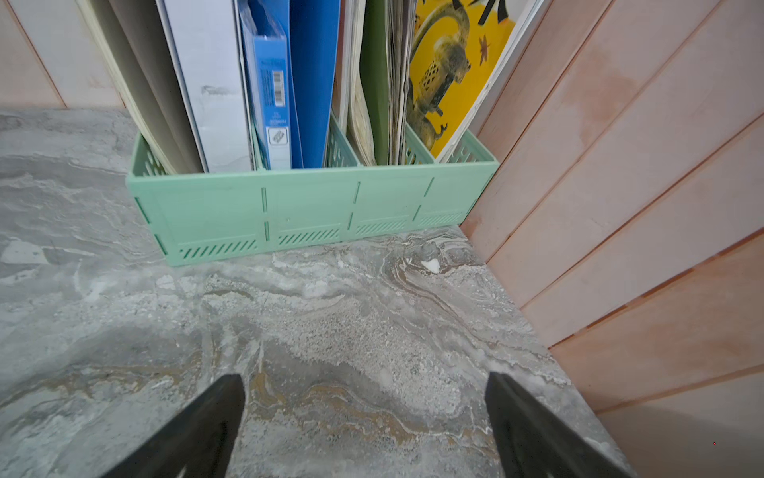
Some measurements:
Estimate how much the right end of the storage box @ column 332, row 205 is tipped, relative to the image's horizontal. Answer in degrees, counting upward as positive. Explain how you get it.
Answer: Ends: right column 499, row 181; left column 136, row 232
Result: 8
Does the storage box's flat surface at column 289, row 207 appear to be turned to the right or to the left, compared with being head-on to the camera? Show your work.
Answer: Normal (right, down, forward): (0.35, 0.76, -0.55)
Result: To the right.
